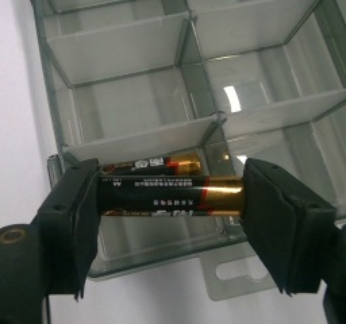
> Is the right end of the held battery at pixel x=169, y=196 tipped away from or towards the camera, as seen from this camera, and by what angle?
3° away.
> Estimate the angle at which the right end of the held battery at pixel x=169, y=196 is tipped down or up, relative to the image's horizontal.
1° up.
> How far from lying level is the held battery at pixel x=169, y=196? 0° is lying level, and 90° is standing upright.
2°.
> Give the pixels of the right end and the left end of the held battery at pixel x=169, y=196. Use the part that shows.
x=243, y=194 and x=97, y=197
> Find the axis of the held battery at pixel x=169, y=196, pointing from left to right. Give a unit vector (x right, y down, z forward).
(1.00, -0.02, 0.06)
